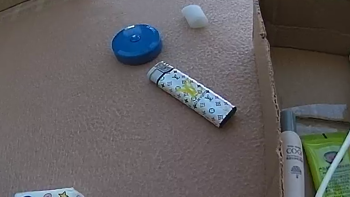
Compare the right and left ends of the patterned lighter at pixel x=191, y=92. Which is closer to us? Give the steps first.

Ends: left x=151, y=67; right x=229, y=119
Axis, right to left (right, down, forward): (-0.72, -0.50, 0.48)
Result: Right.

